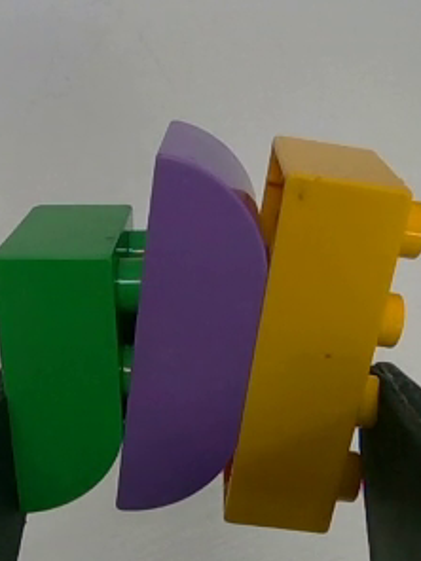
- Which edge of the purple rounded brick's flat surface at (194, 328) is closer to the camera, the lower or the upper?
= the upper edge
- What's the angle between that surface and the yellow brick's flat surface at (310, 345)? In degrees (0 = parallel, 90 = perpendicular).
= 1 degree
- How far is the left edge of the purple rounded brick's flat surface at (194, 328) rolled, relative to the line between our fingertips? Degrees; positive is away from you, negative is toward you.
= 0
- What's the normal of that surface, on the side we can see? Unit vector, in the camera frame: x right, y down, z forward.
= x=-0.01, y=0.33, z=-0.94
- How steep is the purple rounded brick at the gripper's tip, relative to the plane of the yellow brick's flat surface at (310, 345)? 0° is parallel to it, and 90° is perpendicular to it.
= 1 degree
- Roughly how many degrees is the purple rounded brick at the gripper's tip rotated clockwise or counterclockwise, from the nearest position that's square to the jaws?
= clockwise by 7 degrees
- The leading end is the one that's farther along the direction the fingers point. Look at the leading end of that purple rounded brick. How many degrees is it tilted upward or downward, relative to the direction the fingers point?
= upward by 59 degrees
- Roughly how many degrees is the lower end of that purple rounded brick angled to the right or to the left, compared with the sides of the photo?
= to the left by 6 degrees
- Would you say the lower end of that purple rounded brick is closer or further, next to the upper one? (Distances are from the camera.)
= further
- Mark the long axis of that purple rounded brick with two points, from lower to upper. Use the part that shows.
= (173, 514) and (218, 126)
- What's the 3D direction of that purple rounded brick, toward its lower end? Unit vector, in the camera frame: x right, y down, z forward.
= x=-0.11, y=0.94, z=0.32
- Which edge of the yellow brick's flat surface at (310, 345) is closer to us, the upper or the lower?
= the upper edge
